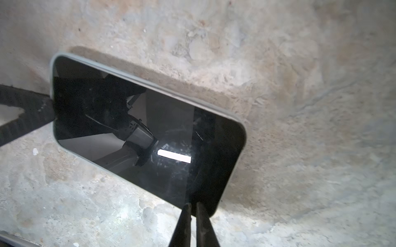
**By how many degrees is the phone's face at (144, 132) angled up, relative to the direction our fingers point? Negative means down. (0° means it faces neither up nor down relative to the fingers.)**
13

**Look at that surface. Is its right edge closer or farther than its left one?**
Closer.

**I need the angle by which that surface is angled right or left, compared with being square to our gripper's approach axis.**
Left by 12 deg.

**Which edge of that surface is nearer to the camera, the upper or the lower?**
Upper.

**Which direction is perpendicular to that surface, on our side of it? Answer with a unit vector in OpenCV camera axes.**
x=-0.14, y=0.17, z=-0.98

